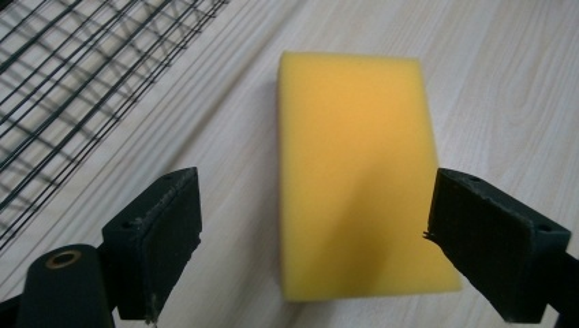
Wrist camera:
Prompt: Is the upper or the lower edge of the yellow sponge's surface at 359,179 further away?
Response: the upper edge

